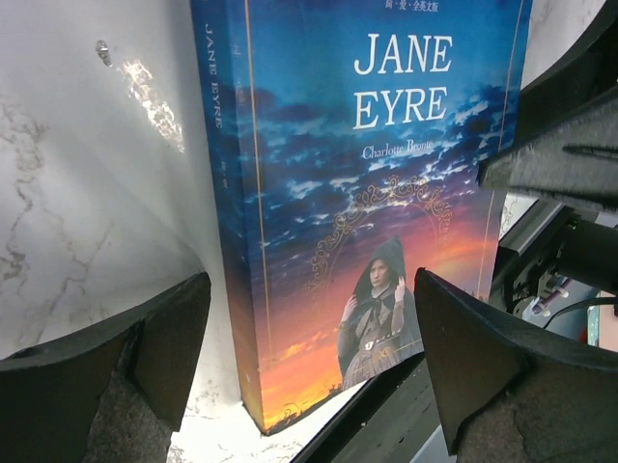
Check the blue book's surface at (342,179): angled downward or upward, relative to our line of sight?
Downward.

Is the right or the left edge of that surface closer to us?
The left edge.

